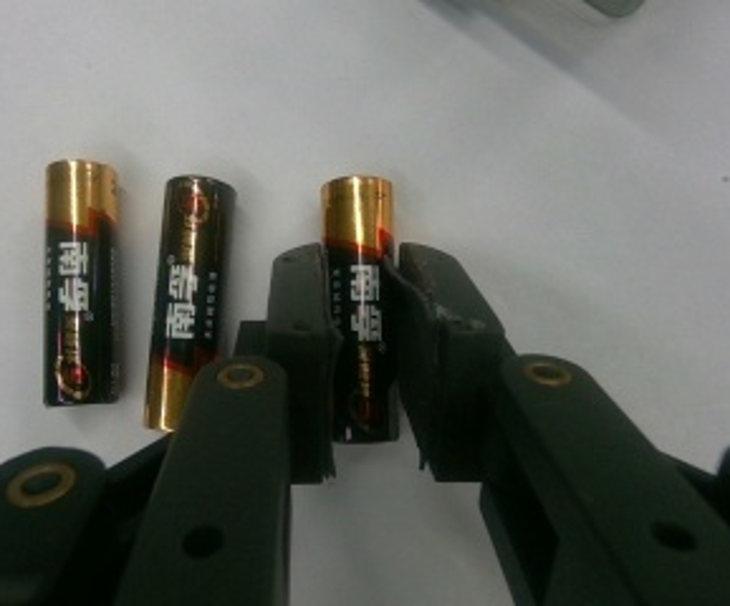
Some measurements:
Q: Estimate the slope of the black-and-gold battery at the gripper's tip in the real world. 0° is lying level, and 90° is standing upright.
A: 1°
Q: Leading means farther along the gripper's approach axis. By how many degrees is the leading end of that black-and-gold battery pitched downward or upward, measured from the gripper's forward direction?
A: 63° up
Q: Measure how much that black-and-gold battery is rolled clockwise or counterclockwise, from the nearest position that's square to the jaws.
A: 4° CCW
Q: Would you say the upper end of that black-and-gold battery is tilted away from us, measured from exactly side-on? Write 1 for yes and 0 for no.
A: 1
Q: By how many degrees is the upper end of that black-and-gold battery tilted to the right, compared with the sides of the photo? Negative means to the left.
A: -4
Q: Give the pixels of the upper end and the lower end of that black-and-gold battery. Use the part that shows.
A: [353, 177] and [370, 441]
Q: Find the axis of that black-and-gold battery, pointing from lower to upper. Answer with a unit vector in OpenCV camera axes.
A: (-0.07, -0.99, 0.14)
